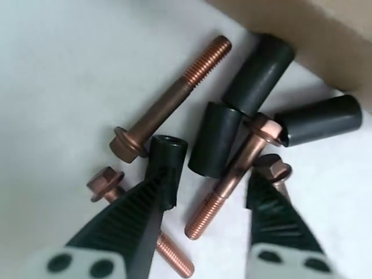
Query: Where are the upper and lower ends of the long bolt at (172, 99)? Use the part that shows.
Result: (228, 39) and (117, 157)
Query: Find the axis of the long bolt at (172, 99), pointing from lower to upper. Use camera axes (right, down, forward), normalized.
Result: (0.69, -0.71, -0.12)
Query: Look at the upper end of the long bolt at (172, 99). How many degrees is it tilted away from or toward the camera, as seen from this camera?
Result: Toward by 3 deg
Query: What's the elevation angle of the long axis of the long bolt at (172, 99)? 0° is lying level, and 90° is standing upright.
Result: 2 deg
